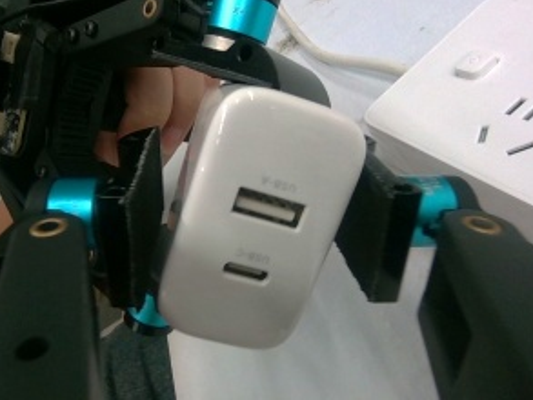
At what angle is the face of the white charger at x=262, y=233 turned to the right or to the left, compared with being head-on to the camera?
10 deg to the right.
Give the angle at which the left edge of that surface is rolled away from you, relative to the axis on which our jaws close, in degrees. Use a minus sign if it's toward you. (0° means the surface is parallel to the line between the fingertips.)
-2
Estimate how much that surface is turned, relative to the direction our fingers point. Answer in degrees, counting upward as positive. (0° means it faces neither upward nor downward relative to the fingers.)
6
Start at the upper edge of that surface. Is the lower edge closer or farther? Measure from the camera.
Farther.
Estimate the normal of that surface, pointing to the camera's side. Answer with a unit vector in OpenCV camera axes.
(0.17, 0.24, -0.96)
